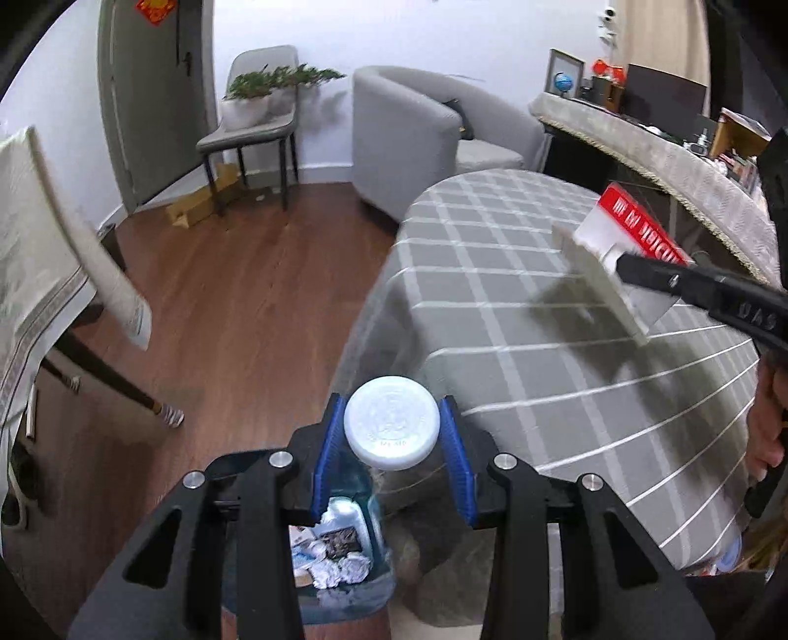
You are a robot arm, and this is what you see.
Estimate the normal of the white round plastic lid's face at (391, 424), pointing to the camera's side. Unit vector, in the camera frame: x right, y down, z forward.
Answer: x=-0.02, y=-0.51, z=-0.86
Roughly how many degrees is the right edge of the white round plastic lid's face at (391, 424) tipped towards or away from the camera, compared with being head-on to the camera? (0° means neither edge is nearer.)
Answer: 2° towards.
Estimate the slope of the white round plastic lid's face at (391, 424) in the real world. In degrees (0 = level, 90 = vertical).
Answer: 13°.
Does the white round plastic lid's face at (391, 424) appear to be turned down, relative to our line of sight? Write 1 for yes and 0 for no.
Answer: 0
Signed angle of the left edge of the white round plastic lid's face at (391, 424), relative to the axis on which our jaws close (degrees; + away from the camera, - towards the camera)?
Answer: 2
